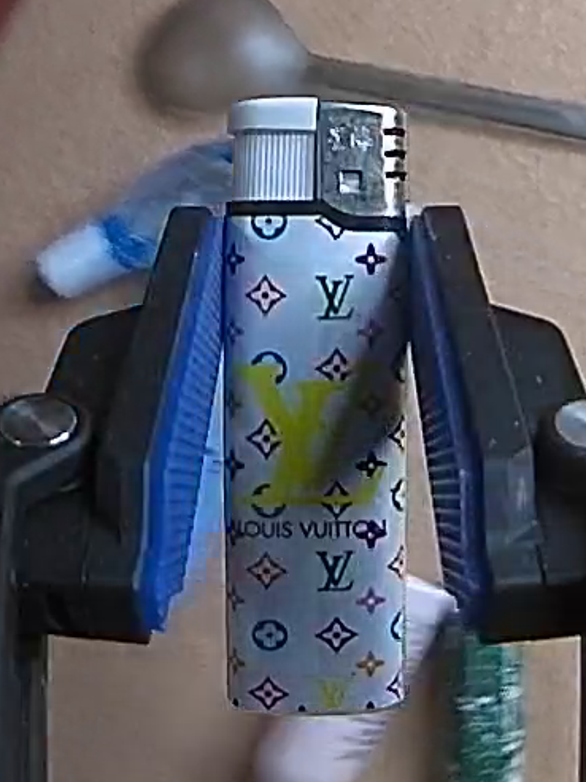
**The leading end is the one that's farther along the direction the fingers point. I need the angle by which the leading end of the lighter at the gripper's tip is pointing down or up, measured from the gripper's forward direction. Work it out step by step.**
Ends: upper x=311, y=97; lower x=317, y=714
Axis, lower to upper (right, down, forward): (-0.01, -0.99, -0.12)
Fingers: (0.02, -0.62, 0.78)
Result: 58° up.

